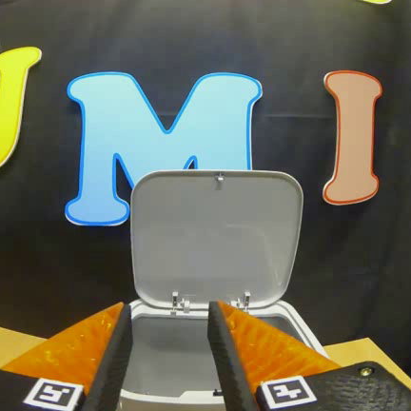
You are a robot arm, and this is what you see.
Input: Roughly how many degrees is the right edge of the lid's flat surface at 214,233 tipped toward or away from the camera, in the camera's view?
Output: Away from the camera by 3°.
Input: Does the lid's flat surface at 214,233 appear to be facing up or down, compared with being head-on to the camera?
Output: Down.
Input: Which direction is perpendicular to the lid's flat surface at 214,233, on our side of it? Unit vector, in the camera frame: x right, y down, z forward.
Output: x=0.02, y=0.31, z=-0.95
